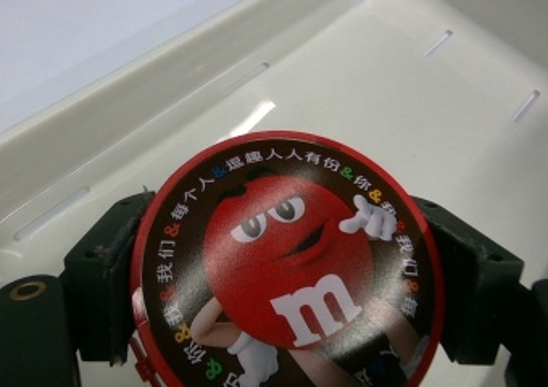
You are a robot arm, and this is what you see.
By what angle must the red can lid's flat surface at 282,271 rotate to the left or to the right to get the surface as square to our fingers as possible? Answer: Turn it 5° to the left
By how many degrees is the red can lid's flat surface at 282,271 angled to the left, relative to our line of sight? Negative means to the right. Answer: -11
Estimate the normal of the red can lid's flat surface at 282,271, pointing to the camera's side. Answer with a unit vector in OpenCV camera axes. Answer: (0.16, -0.31, -0.94)
